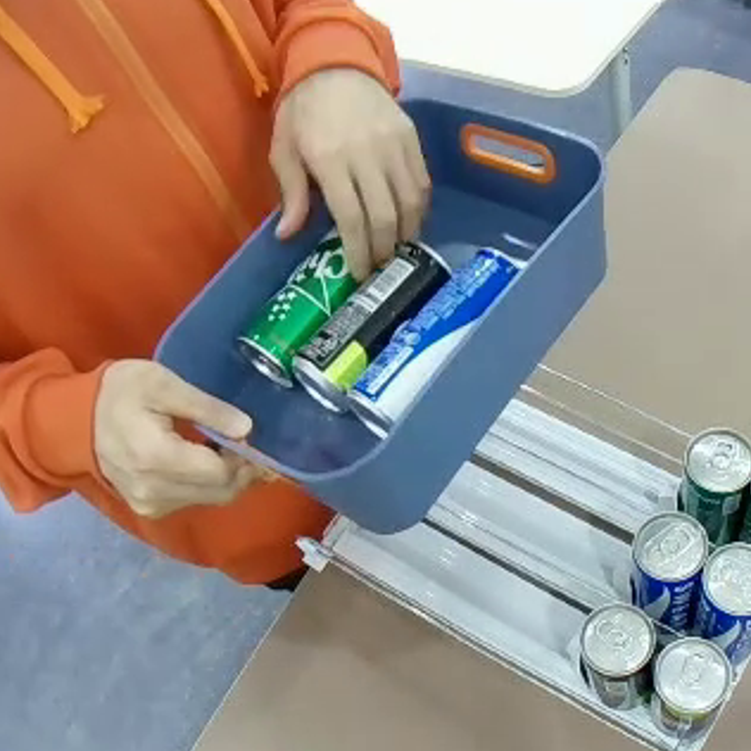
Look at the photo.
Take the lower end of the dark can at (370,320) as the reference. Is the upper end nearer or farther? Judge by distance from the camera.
Farther
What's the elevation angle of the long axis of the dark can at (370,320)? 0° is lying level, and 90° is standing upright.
2°
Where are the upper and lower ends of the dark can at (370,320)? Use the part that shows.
(437,254) and (305,389)
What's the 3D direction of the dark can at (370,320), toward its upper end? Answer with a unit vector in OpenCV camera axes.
[0.67, -0.71, 0.23]
